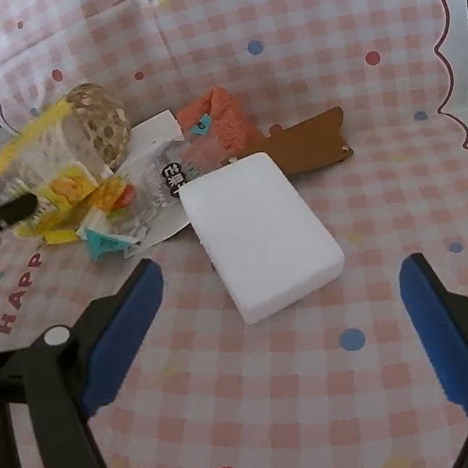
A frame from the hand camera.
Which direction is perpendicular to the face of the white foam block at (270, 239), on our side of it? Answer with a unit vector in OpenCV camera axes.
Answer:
[-0.20, -0.49, -0.85]
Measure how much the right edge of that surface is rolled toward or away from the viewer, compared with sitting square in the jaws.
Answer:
6° toward
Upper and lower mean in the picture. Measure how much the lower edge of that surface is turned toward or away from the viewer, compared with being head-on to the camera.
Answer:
29° toward
